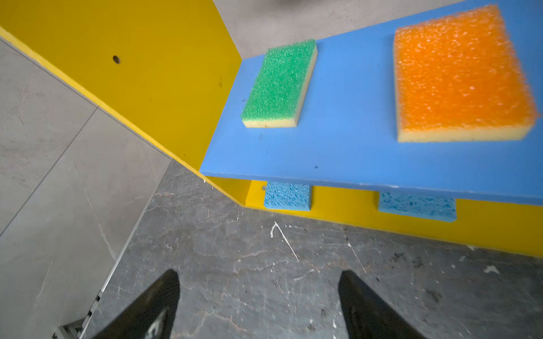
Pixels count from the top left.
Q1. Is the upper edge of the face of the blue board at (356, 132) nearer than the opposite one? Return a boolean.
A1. false

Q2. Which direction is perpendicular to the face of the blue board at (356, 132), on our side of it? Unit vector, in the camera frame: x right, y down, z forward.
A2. x=-0.36, y=-0.45, z=-0.82

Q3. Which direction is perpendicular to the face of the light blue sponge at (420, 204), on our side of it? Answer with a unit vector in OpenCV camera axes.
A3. x=-0.36, y=-0.46, z=-0.81

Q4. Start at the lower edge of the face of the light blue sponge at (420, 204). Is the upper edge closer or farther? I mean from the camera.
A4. farther

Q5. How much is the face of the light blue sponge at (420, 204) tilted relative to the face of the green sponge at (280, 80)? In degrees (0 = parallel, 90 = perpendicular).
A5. 1 degree

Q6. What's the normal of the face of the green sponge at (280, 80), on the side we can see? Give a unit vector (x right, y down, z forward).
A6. x=-0.37, y=-0.45, z=-0.81

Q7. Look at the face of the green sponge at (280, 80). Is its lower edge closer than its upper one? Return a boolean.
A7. true

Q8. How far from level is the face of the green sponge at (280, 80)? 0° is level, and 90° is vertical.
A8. 1 degree

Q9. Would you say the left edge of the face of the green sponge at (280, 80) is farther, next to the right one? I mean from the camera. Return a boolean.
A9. true

